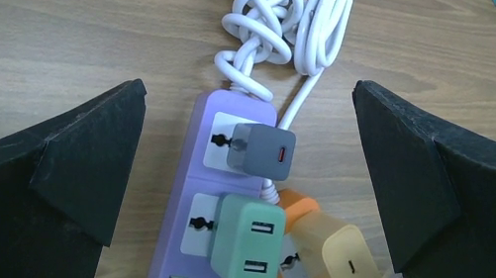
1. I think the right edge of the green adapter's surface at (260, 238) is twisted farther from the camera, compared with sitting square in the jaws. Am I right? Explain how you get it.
Normal (right, down, forward): (0.26, 0.06, -0.96)
Line between the fingertips: (1.00, 0.00, -0.05)
Result: Yes
